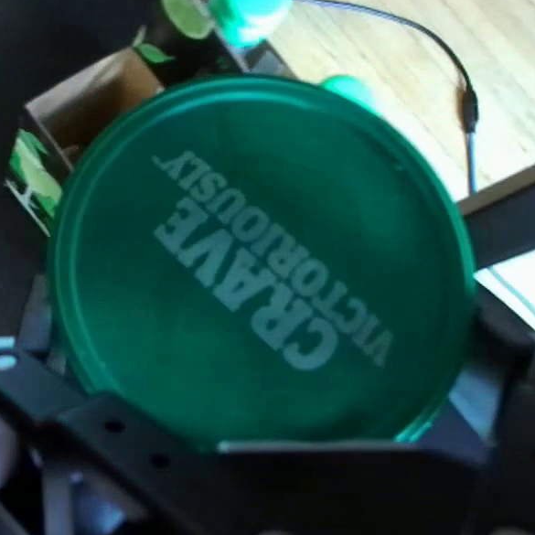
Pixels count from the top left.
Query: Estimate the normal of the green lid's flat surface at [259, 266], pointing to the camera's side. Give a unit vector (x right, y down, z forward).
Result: [0.22, -0.30, -0.93]
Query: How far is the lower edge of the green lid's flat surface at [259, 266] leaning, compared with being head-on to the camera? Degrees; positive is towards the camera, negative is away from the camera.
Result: 18
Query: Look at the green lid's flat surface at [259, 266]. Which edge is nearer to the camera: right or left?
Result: left
